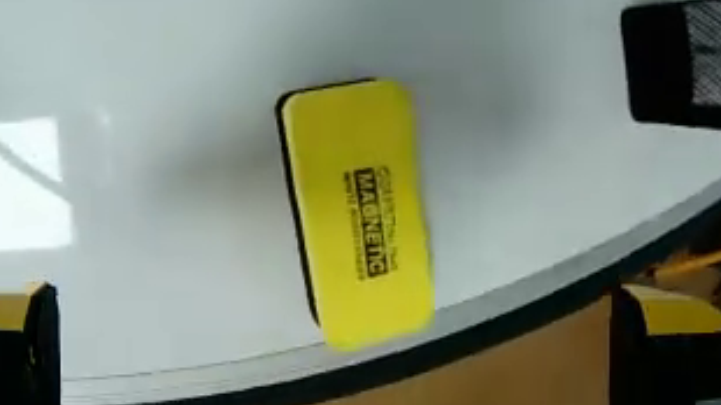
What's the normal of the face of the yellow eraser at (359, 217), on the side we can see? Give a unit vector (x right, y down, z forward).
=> x=0.33, y=0.22, z=-0.92
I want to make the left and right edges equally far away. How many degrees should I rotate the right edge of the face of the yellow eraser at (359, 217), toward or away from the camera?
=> Turn it toward the camera by 20°
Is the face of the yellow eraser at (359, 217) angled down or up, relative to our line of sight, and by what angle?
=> Down by 15°
